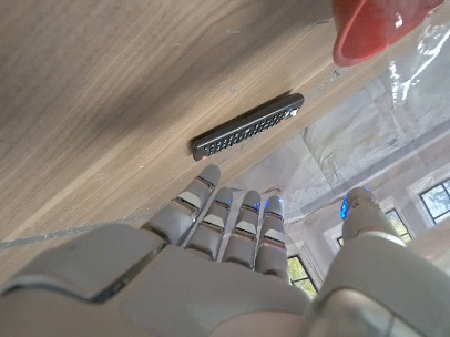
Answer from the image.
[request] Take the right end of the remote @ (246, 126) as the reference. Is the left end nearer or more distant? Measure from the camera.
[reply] Nearer.
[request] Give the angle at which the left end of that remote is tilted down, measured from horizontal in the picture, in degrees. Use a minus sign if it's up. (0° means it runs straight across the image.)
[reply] 26
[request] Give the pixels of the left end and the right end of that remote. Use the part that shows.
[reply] (191, 152) and (303, 98)
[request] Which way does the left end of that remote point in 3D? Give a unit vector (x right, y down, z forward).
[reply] [-0.86, 0.43, -0.27]
